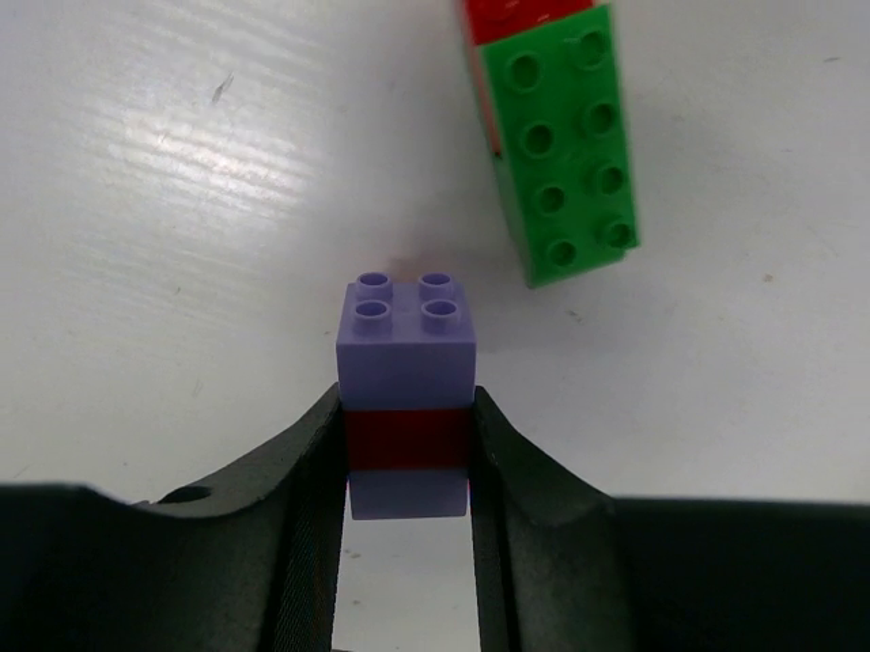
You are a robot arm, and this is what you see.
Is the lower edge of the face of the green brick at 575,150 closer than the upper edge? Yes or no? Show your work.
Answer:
Normal (right, down, forward): [0.12, 0.51, -0.85]
Result: no
